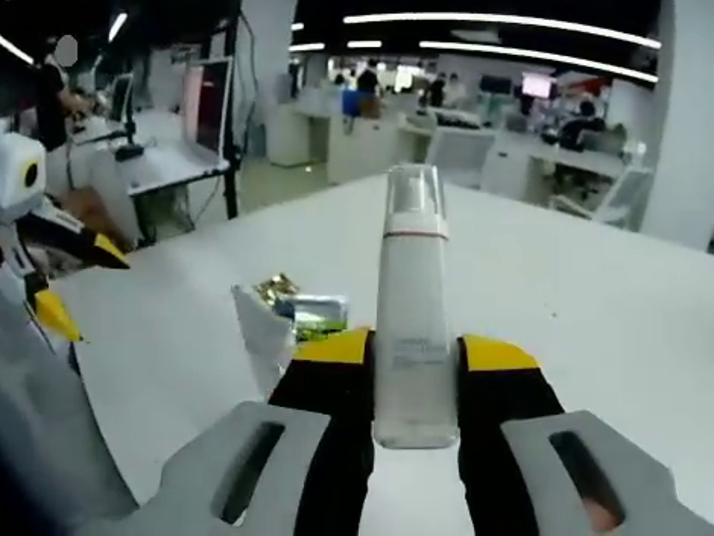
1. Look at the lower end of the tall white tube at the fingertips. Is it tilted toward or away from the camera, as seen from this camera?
Toward the camera.
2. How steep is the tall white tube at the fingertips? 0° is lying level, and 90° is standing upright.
27°.
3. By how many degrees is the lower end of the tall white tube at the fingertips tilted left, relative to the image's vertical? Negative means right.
0
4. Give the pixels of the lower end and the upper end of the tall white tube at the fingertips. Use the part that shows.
(415, 448) and (414, 166)
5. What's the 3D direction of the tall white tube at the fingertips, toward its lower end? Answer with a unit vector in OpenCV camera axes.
(-0.11, 0.86, -0.51)
